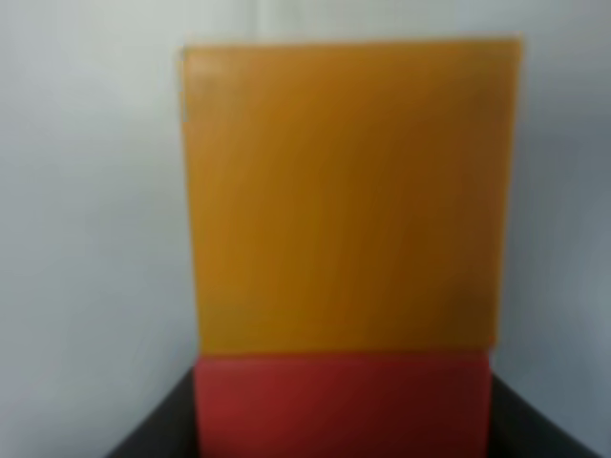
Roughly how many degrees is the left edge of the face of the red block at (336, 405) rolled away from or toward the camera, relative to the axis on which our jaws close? 3° away
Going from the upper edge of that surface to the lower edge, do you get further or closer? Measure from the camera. further
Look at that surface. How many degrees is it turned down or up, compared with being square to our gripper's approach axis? 12° up
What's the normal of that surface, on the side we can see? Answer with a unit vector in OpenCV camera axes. x=-0.02, y=0.18, z=-0.98
